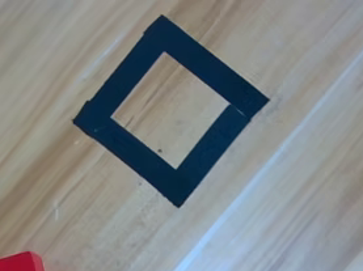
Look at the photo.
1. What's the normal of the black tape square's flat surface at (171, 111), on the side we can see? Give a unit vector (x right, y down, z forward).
(0.09, -0.33, -0.94)
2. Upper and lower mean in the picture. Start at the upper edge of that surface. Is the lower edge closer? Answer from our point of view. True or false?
true
